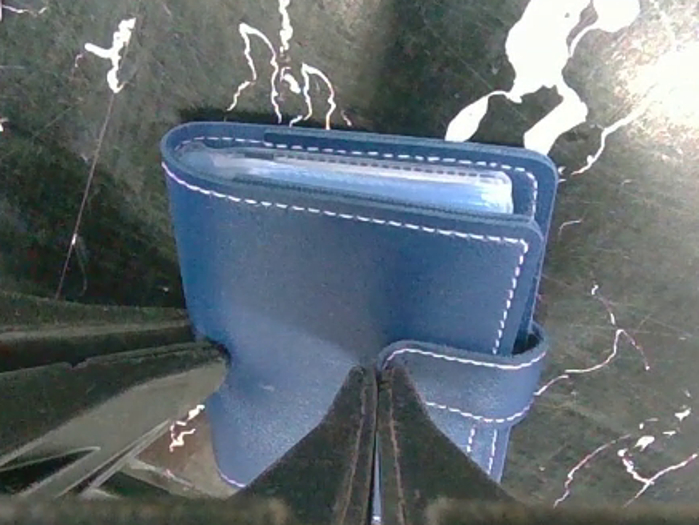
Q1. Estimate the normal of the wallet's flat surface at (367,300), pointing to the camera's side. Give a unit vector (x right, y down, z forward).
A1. x=-0.25, y=0.62, z=-0.75

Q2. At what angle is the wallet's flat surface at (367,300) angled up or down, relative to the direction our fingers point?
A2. 9° up

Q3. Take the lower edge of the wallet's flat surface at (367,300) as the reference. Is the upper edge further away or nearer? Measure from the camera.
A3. nearer

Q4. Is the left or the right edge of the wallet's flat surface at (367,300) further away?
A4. left

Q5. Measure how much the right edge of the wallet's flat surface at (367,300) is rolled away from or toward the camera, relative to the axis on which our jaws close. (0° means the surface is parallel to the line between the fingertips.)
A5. 13° toward

